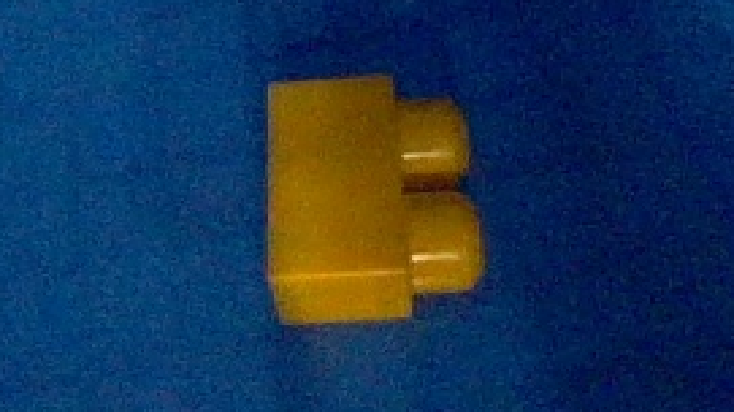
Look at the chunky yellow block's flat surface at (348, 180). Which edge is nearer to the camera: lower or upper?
Lower.
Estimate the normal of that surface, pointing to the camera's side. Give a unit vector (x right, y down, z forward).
[0.00, -0.47, -0.88]
